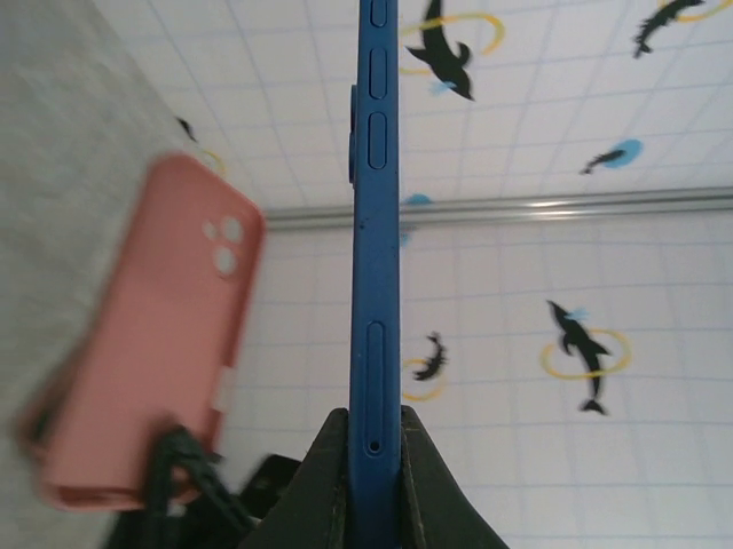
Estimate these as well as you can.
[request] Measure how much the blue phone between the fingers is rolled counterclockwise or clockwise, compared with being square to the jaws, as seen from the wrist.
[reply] Clockwise by 1°.
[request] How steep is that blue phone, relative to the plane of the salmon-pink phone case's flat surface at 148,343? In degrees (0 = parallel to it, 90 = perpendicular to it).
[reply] 7°.
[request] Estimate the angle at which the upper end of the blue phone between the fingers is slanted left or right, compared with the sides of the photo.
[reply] 0°.
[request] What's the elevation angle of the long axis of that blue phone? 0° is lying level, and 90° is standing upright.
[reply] 1°.
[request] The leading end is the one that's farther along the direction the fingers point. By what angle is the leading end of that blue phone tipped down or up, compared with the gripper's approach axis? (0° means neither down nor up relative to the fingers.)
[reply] Up by 48°.
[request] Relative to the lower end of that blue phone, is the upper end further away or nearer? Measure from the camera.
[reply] Further away.
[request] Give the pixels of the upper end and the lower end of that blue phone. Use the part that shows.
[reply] 376,0 and 374,548
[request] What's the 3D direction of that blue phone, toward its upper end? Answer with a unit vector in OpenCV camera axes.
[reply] (0.01, -0.97, 0.25)
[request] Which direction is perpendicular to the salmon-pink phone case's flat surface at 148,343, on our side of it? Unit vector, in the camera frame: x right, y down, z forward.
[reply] (0.86, 0.01, -0.50)
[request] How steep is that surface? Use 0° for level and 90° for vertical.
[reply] 24°.
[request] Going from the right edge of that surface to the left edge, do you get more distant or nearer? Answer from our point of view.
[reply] Nearer.
